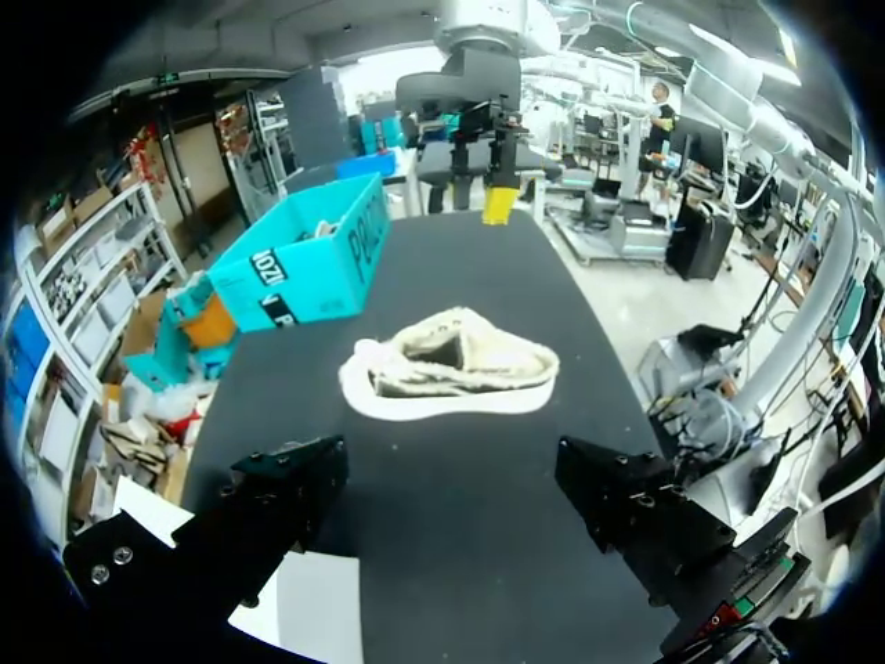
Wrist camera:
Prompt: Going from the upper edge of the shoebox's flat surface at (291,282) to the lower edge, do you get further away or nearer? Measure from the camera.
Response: further away

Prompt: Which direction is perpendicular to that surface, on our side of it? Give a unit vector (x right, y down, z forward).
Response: (0.04, 0.69, -0.72)

